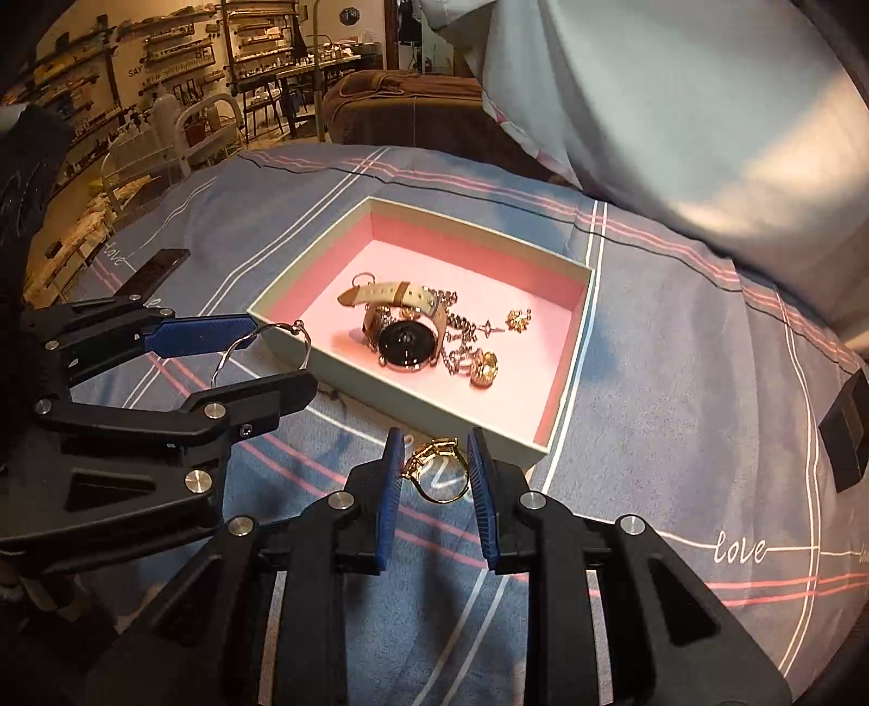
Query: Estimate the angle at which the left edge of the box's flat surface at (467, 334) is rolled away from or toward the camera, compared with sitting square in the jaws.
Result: Toward the camera by 1 degree.
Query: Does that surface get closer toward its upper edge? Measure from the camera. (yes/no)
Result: No.
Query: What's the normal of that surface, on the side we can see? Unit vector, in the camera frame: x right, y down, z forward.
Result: x=0.02, y=-0.53, z=-0.85
